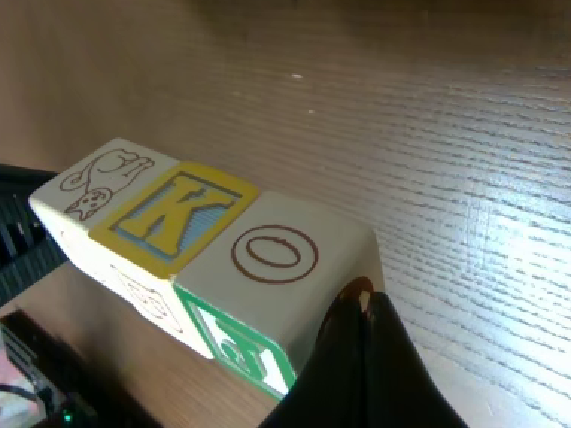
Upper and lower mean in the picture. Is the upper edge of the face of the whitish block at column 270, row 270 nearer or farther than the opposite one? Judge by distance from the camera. farther
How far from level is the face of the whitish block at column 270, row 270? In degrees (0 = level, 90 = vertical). 65 deg
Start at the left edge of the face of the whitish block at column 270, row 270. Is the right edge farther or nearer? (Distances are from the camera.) nearer
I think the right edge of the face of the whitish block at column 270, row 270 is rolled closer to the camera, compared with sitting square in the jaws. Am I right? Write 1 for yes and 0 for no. 1
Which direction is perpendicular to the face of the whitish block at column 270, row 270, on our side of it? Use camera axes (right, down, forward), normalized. x=-0.24, y=-0.65, z=-0.72
